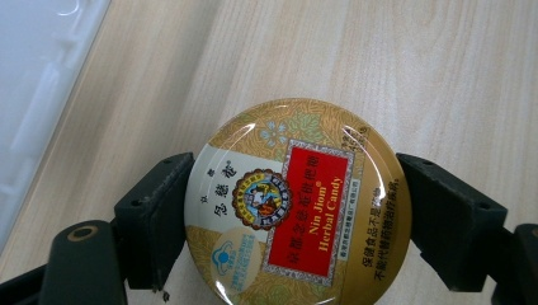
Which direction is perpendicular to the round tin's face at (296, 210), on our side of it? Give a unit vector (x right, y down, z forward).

(-0.04, -0.10, -0.99)

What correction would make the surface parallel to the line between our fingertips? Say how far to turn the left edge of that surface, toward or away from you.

Turn it toward me by 2 degrees.

